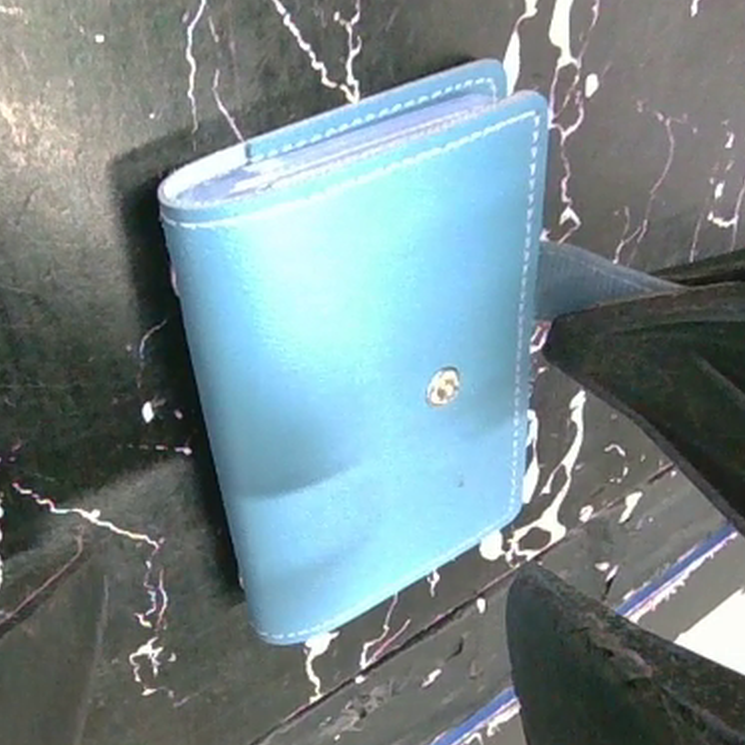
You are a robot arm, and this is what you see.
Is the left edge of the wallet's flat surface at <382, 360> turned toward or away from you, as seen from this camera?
toward

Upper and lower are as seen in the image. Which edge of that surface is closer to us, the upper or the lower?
upper

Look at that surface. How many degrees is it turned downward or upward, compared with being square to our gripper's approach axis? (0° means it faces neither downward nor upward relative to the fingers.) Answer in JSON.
{"direction": "up", "degrees": 13}

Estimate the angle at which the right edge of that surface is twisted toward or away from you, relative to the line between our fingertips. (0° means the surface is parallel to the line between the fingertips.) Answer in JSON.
{"direction": "away", "degrees": 30}

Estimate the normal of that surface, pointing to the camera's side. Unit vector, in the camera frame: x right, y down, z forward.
(0.55, 0.45, -0.70)

